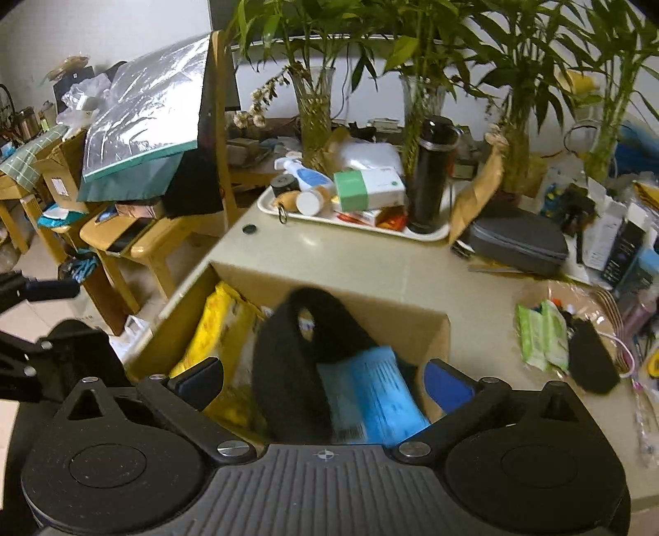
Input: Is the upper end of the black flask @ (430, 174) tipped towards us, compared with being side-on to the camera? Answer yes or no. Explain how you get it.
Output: Ends: upper (442, 116); lower (416, 233)
Axis, lower to upper (right, down, forward): [0.02, -0.69, -0.72]
Result: Yes.
